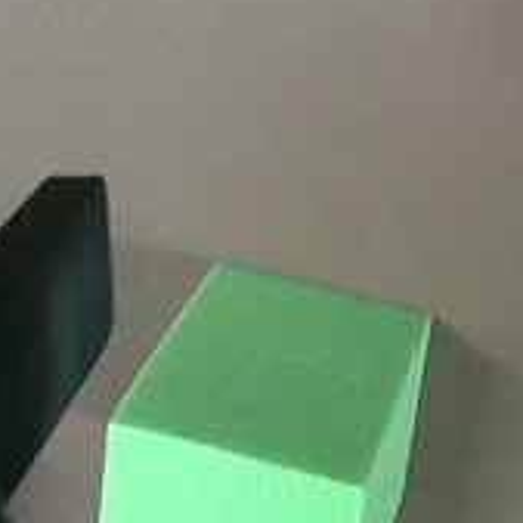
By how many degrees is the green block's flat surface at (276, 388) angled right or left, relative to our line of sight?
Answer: Right by 4 degrees.
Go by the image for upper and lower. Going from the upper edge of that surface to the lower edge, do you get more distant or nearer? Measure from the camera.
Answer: Nearer.
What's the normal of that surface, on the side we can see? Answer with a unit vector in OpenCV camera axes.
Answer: [0.05, -0.79, -0.62]
